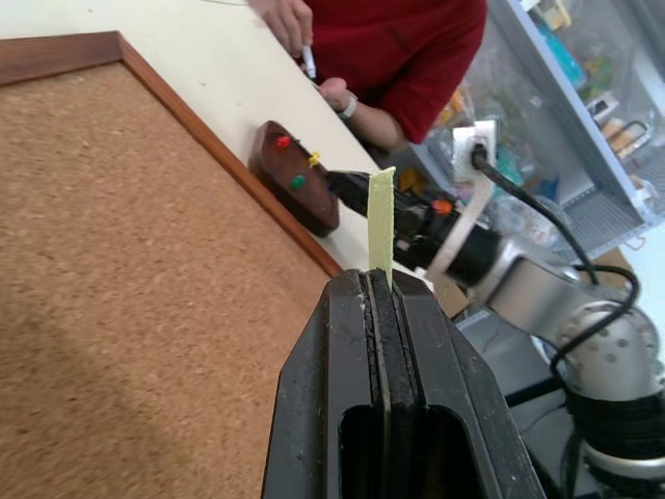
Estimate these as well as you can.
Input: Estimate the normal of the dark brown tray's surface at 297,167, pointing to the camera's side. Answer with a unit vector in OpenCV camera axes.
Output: x=0.74, y=-0.52, z=-0.42
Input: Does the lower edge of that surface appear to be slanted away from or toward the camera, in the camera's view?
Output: Toward the camera.
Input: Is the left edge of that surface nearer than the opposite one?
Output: Yes.
